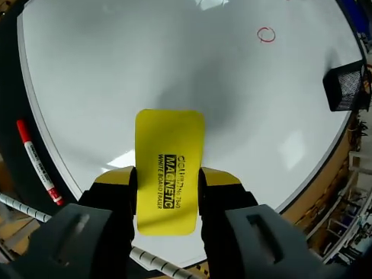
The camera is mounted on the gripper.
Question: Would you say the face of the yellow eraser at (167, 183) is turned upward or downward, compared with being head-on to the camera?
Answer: downward

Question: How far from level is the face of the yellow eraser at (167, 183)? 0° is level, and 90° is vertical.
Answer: 2 deg

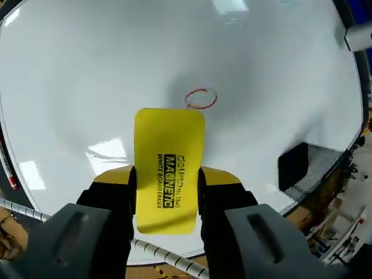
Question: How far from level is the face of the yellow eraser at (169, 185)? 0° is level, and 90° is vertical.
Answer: 2 deg

